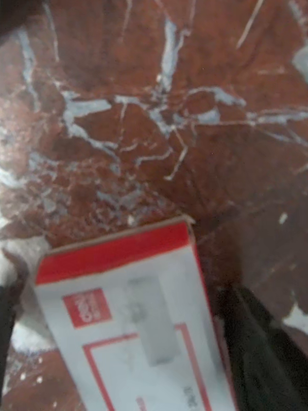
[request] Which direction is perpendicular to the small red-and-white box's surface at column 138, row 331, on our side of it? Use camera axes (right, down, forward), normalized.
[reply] (0.10, 0.52, -0.85)
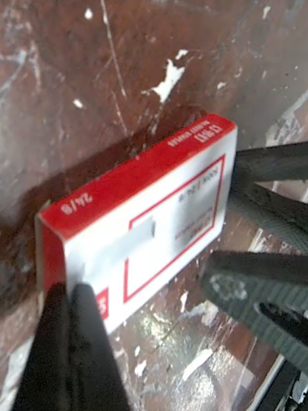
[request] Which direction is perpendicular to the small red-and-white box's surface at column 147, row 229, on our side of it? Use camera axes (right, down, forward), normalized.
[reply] (0.75, 0.46, -0.47)
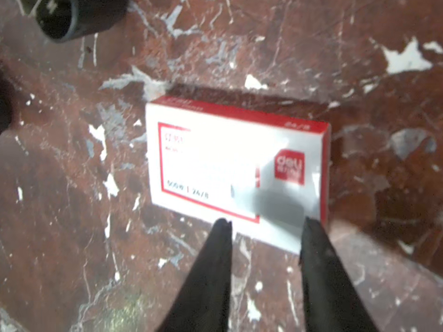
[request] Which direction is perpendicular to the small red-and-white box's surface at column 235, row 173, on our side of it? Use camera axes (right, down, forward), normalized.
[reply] (-0.54, 0.40, -0.74)
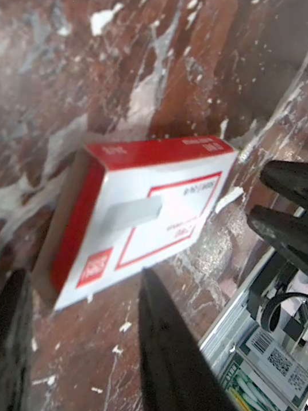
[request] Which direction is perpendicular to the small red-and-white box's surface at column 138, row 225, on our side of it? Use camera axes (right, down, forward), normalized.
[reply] (0.70, 0.59, -0.41)
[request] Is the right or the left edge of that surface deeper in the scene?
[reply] right
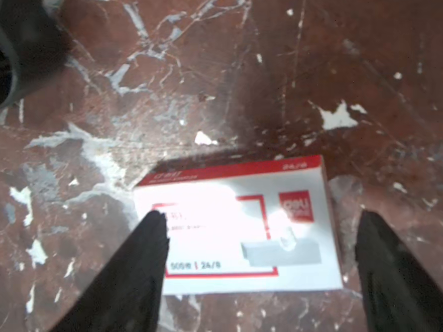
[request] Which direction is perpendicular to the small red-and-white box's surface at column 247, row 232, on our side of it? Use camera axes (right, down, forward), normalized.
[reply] (-0.29, 0.45, -0.85)
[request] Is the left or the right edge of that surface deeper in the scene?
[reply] left
